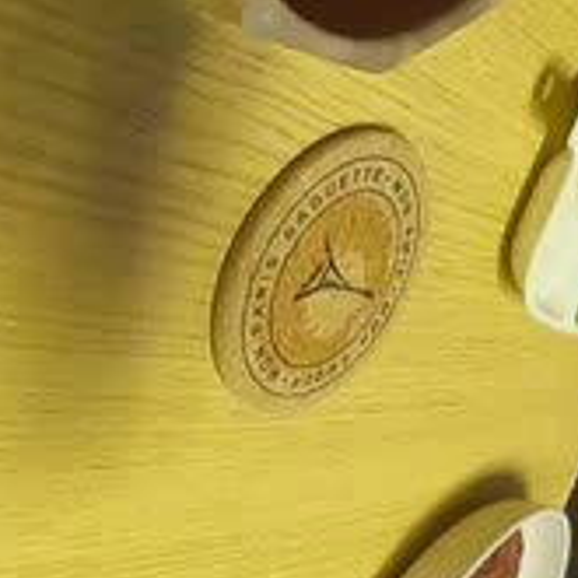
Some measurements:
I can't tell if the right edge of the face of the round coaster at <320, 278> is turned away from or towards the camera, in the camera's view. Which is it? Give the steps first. Normal (right, down, forward): x=0.76, y=0.32, z=-0.56
Result: away
